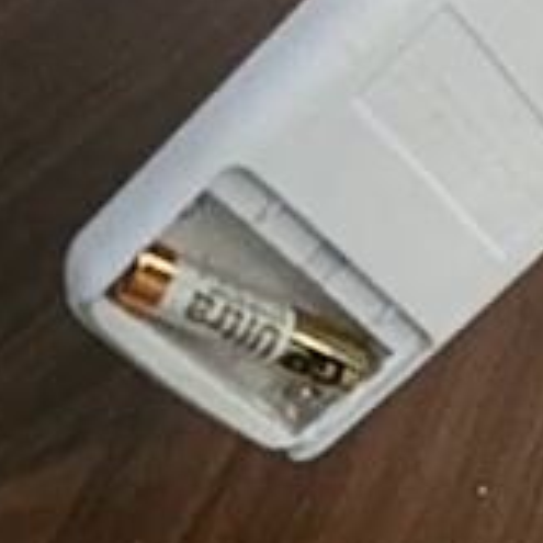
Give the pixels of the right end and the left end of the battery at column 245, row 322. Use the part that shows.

column 369, row 377 and column 121, row 268

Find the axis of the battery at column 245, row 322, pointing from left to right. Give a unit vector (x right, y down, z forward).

(0.75, 0.35, 0.56)

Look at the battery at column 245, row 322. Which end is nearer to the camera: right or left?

the left end

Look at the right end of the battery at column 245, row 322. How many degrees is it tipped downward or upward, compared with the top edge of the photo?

24° downward

